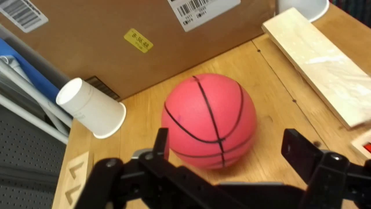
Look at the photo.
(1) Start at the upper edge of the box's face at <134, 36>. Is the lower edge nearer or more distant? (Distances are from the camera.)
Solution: more distant
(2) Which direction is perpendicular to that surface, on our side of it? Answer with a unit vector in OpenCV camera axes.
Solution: [0.14, 0.77, -0.63]
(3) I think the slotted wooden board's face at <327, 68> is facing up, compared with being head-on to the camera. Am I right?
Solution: yep
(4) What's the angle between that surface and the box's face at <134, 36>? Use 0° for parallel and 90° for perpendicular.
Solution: 86 degrees
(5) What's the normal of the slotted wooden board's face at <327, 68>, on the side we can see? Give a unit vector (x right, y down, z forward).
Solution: [-0.43, -0.47, -0.77]
